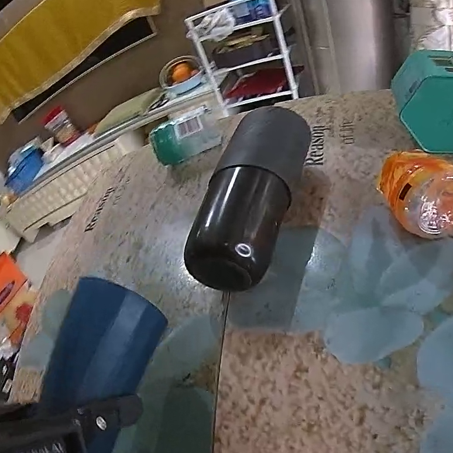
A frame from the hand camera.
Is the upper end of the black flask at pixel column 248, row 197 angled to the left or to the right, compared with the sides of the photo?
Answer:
right
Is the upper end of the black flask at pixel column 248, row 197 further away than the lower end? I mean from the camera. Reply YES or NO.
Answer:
YES
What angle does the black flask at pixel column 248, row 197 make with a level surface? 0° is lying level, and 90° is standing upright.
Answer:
8°
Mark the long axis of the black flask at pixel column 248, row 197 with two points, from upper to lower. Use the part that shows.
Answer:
column 285, row 107 and column 217, row 290
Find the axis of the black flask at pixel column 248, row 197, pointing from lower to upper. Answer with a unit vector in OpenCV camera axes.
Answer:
x=0.26, y=-0.83, z=0.50
